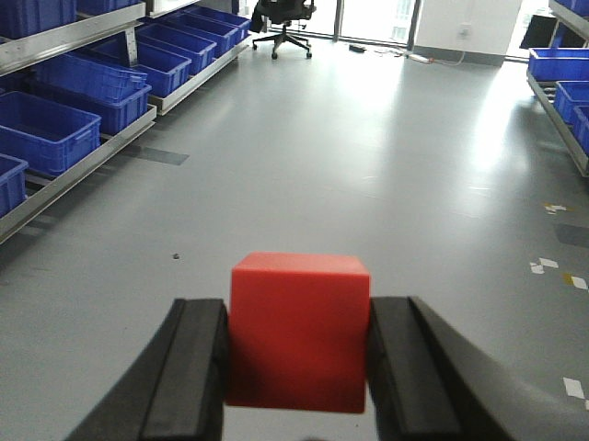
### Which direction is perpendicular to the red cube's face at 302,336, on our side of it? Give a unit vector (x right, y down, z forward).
x=0.02, y=0.22, z=-0.97

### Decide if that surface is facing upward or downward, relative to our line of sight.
down

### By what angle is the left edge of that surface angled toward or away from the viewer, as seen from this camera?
toward by 3°

